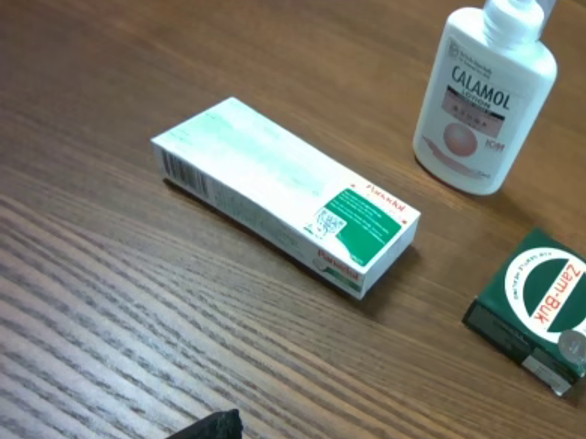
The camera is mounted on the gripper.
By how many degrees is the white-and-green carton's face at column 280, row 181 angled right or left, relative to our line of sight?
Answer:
Left by 1°
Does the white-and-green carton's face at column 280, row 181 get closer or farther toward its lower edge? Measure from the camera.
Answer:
Closer
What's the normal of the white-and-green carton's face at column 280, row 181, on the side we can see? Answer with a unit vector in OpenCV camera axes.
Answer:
x=0.00, y=-0.65, z=-0.76
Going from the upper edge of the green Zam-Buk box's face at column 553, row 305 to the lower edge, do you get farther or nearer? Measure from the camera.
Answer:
Nearer
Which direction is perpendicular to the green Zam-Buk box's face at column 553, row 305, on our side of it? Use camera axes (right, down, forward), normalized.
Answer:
x=-0.03, y=-0.60, z=-0.80
